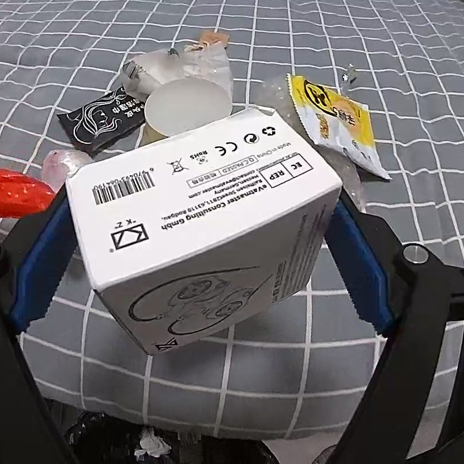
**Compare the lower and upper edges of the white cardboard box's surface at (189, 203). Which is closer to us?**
the lower edge

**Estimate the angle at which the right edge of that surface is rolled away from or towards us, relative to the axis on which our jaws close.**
3 degrees towards us

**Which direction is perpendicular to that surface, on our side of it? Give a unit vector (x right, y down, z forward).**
x=0.01, y=-0.51, z=-0.86

